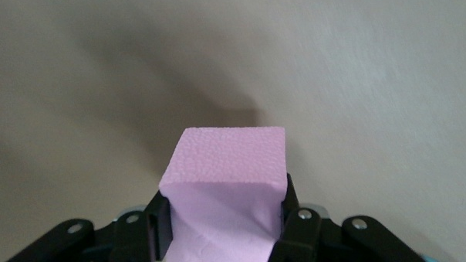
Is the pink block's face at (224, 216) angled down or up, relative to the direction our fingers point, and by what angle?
Down by 7°
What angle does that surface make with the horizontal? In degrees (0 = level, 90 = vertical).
6°
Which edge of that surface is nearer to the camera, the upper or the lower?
Upper
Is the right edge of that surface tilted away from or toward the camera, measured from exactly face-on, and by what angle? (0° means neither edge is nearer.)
Toward by 9°
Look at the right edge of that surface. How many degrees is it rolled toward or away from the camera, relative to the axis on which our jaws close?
Toward by 4°
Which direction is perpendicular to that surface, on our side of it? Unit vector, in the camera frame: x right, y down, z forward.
(-0.11, 0.40, -0.91)
